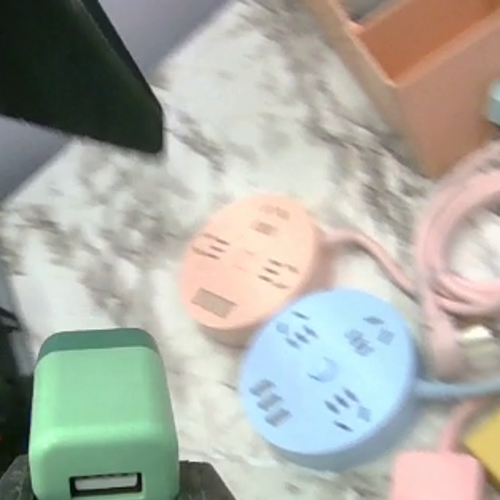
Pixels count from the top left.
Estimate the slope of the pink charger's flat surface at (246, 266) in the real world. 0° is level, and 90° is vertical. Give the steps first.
Normal (right, down, forward): x=-0.44, y=-0.53, z=-0.72
Up: x=-0.44, y=-0.54, z=-0.72
Result: 0°.
